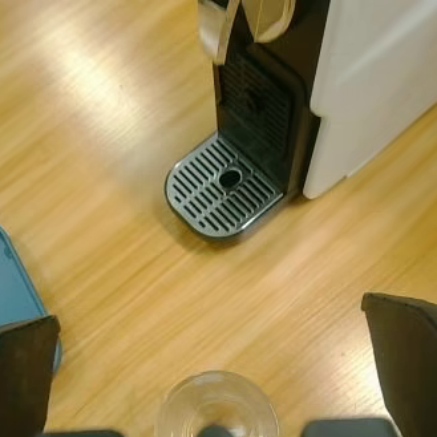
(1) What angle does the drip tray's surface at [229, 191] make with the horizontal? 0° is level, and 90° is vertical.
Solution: 1°
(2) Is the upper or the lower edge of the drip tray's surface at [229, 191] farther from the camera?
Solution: upper
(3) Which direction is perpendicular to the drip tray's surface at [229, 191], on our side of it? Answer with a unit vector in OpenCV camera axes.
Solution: [-0.05, -0.51, -0.86]
